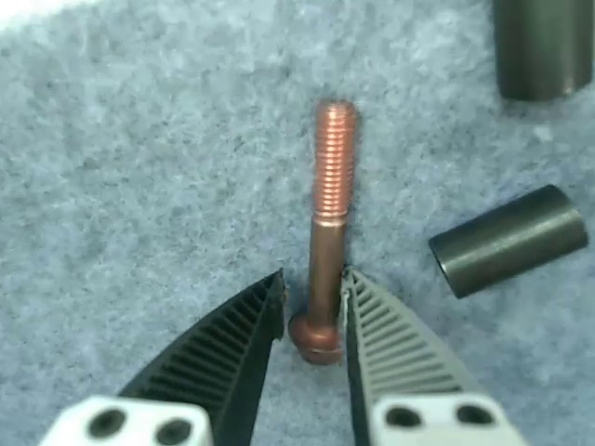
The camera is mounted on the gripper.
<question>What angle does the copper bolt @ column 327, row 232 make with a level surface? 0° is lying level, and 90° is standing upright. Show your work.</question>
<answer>Ends: upper column 340, row 101; lower column 315, row 364
Axis, lower to upper (right, down, forward): x=0.05, y=-0.89, z=-0.45
Up: x=-0.05, y=0.47, z=-0.88
Result: 2°.</answer>
